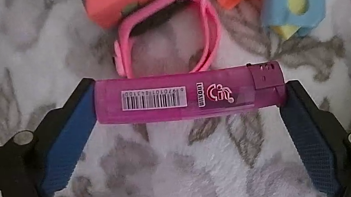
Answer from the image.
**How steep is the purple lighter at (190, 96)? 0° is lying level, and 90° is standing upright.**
3 deg

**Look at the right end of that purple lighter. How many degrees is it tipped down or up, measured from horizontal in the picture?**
Up by 7 deg

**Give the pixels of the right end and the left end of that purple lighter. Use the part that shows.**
(284, 81) and (94, 104)

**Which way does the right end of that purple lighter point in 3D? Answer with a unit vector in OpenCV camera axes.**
(0.99, -0.12, -0.04)

